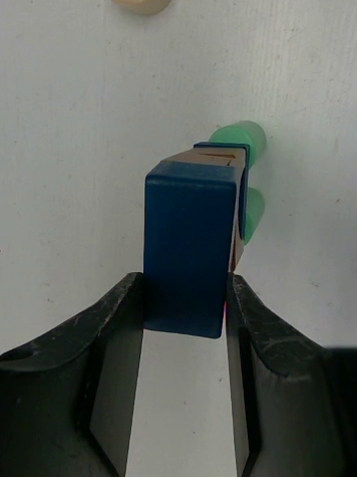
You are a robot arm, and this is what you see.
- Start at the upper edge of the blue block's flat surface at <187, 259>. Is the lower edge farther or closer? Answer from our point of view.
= farther
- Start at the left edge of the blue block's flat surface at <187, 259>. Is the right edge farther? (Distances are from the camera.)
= no
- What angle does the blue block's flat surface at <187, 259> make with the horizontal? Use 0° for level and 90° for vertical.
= 6 degrees
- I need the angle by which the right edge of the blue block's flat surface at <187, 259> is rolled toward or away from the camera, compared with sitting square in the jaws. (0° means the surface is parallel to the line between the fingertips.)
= 8 degrees toward
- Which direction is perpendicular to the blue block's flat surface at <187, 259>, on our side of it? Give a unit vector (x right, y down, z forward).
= (-0.21, 0.33, -0.92)
